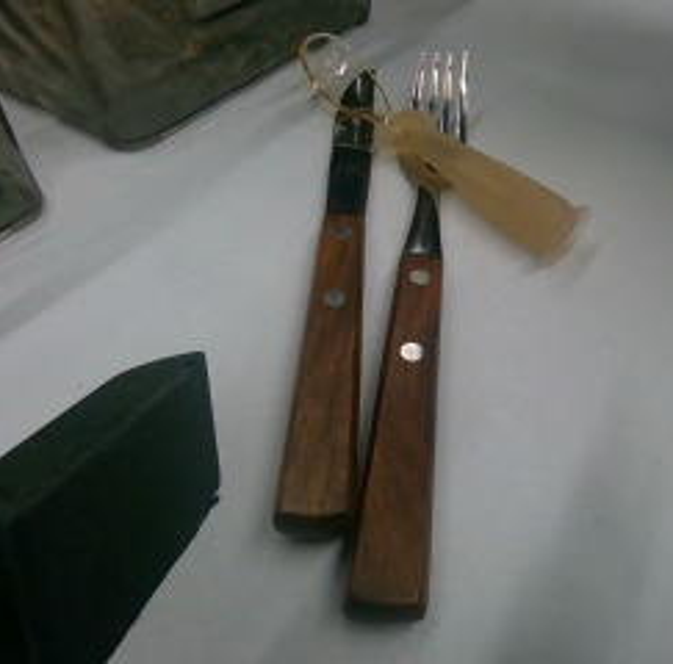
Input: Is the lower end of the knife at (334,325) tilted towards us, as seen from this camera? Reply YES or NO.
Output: YES
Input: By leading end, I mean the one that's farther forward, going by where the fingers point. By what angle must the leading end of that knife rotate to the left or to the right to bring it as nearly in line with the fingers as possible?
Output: Turn it 4 degrees right.
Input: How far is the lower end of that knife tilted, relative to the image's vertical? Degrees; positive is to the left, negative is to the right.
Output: 6
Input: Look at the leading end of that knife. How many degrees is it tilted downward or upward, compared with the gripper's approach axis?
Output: 29 degrees up.
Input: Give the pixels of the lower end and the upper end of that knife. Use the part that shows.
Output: (313,538) and (355,114)
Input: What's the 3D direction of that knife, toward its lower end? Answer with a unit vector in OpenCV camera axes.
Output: x=-0.07, y=0.73, z=-0.68
